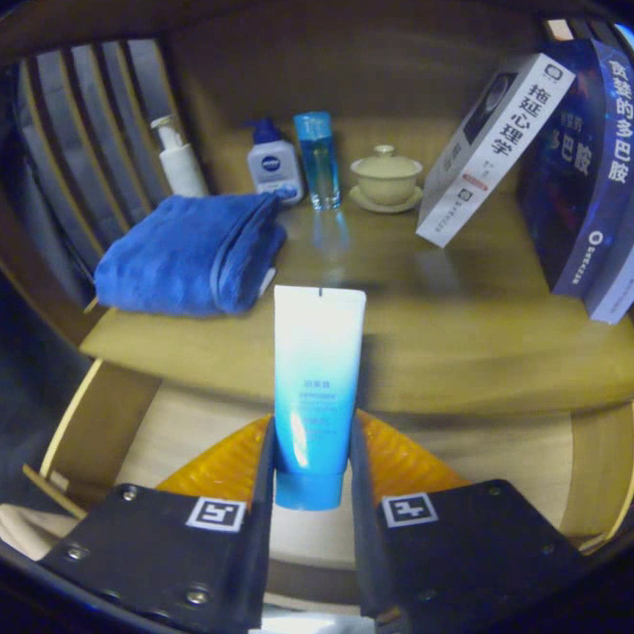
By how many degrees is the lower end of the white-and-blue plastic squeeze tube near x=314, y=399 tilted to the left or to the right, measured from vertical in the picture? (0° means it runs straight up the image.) To the left by 3 degrees
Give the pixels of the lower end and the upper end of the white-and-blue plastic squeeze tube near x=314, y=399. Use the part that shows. x=308, y=511 and x=320, y=286
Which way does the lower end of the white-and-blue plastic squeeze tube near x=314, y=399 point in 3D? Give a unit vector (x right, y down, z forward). [-0.04, 1.00, 0.02]
